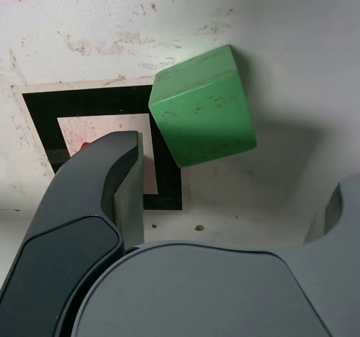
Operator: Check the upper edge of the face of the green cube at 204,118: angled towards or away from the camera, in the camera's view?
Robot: Towards
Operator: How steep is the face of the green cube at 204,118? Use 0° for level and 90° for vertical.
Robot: 1 deg
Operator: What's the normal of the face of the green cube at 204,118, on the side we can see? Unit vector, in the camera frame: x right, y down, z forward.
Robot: (-0.03, 0.66, -0.75)
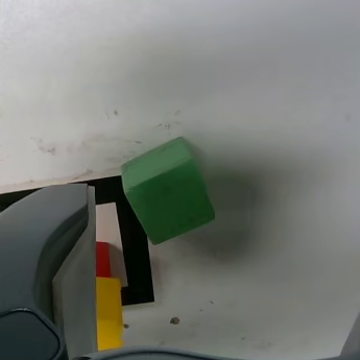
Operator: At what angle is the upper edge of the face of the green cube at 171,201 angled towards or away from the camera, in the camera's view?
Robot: 27 deg towards
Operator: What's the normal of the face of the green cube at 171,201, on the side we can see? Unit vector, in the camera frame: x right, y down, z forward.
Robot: (0.18, 0.40, -0.90)
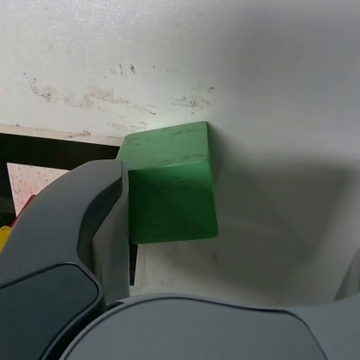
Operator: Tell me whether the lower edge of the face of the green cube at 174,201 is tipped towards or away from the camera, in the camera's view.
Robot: Away
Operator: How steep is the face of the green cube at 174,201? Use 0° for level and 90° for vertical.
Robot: 10 deg
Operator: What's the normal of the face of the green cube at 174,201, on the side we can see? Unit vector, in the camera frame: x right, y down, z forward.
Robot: (0.03, 0.38, -0.92)
